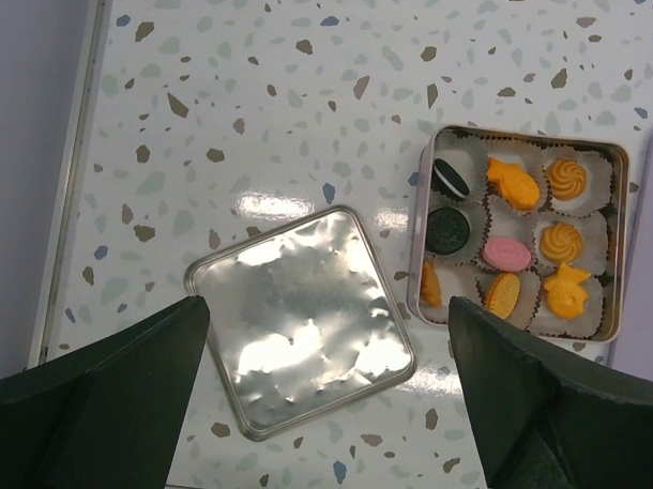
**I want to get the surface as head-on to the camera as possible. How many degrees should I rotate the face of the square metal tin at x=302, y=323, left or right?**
Turn it 6 degrees right

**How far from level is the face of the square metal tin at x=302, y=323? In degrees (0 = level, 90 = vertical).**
0 degrees

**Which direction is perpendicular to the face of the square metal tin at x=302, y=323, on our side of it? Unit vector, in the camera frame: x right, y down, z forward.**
(-0.05, -0.06, -1.00)

